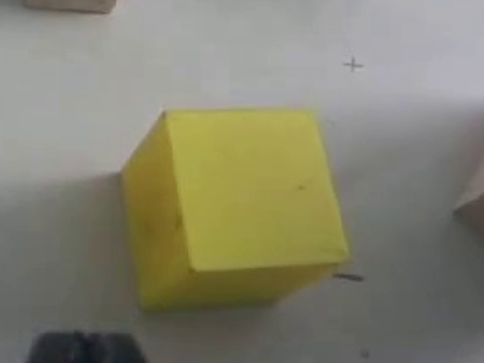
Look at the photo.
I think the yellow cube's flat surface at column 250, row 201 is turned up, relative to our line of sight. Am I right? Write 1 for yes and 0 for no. 1
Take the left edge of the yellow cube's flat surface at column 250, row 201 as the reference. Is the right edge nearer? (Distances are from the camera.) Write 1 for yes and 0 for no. 0
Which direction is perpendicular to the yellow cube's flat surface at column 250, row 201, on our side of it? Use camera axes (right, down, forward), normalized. (0.37, -0.35, -0.86)
